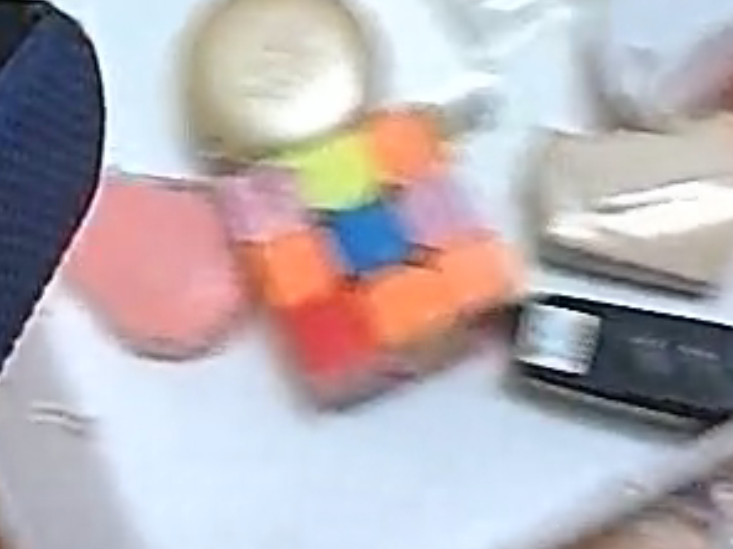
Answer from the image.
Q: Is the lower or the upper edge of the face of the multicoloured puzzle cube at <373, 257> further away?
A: upper
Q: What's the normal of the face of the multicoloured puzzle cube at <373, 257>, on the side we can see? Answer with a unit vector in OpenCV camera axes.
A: (-0.12, -0.22, -0.97)
